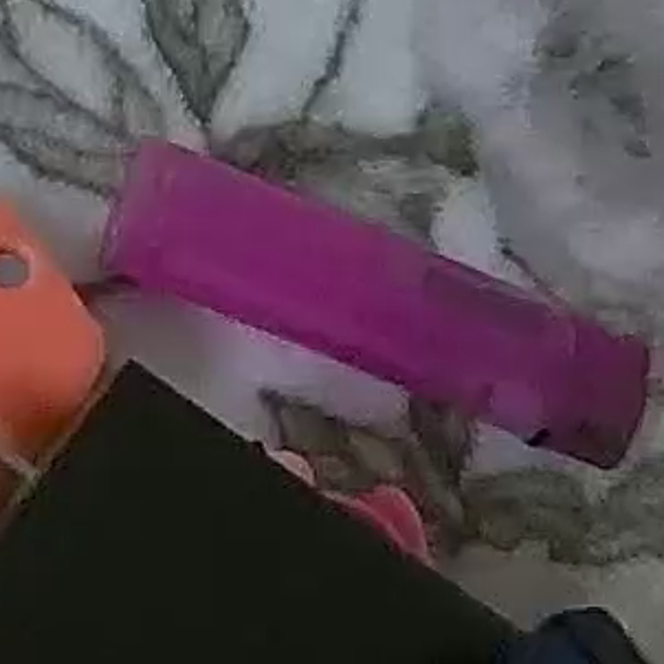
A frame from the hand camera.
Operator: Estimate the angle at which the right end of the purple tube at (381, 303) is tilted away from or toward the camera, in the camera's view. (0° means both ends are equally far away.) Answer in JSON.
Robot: {"direction": "away", "degrees": 18}
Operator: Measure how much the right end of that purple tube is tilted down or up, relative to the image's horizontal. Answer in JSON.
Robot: {"direction": "down", "degrees": 23}
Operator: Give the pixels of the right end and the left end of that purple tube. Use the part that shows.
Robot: (642, 414) and (117, 195)
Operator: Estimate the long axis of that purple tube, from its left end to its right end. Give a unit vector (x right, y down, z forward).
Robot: x=0.89, y=0.36, z=0.26
